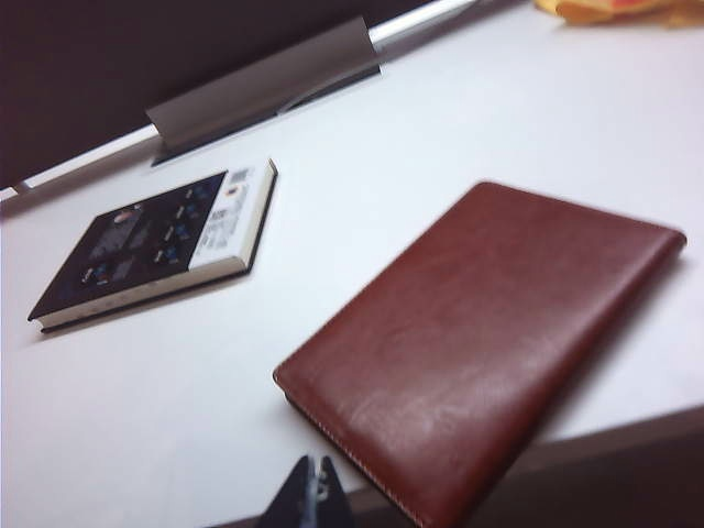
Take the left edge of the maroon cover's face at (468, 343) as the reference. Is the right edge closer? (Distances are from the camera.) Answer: Yes
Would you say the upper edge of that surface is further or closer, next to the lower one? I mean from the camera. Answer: Further
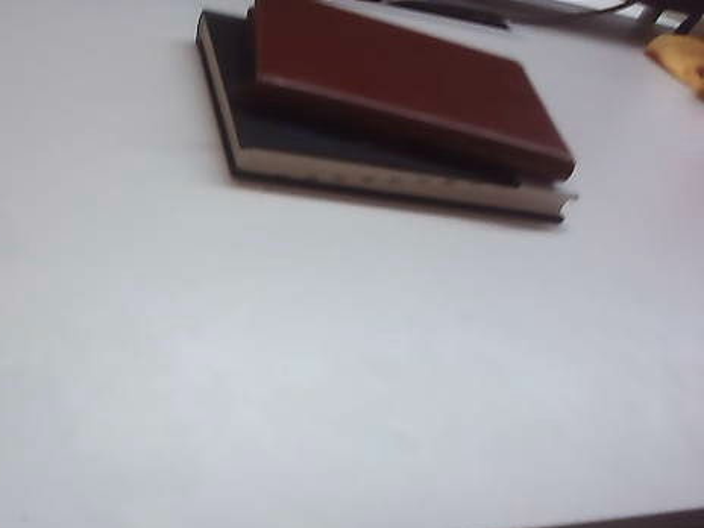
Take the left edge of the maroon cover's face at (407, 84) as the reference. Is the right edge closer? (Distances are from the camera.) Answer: No
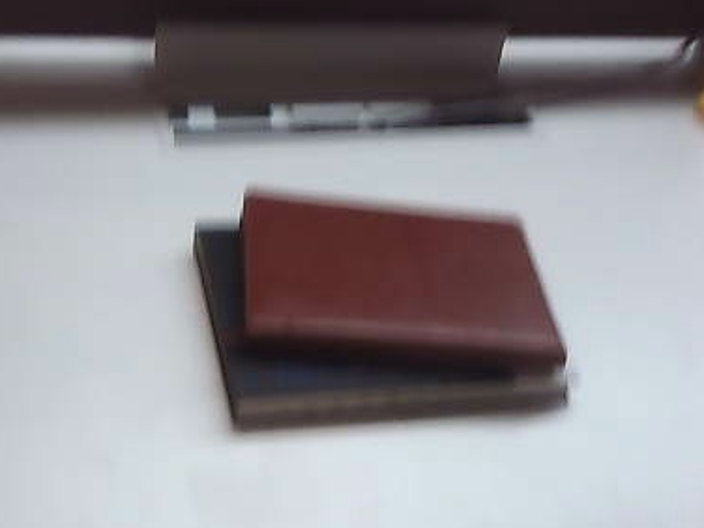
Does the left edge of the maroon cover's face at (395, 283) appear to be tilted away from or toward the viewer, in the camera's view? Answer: Toward the viewer
